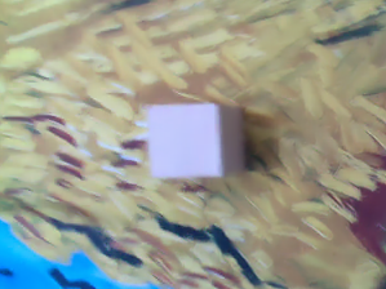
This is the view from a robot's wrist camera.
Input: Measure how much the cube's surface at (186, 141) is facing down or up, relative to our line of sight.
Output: 1 deg down
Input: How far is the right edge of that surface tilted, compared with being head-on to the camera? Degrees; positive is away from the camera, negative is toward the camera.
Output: -22
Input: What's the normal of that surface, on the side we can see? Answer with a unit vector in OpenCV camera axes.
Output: [-0.37, 0.03, -0.93]
